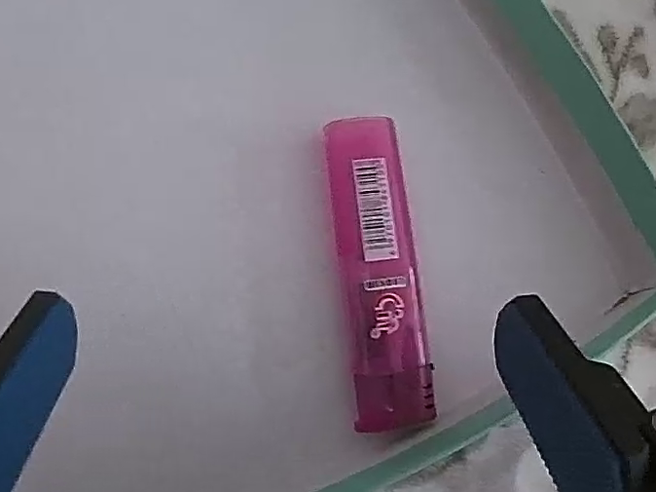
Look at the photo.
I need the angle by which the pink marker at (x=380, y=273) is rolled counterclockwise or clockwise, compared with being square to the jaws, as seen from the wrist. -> CCW by 8 degrees
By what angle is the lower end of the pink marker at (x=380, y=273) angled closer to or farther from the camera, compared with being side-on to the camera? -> closer by 8 degrees
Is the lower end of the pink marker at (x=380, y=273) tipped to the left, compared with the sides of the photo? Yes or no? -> no
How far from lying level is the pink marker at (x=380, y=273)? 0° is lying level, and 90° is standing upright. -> 0 degrees
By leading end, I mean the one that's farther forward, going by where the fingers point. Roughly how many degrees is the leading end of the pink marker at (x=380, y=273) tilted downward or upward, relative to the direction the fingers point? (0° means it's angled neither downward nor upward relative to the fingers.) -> up by 53 degrees
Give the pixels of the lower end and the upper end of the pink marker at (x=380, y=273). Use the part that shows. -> (x=400, y=429) and (x=355, y=117)
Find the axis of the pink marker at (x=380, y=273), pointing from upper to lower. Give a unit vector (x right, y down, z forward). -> [0.13, 0.97, -0.19]
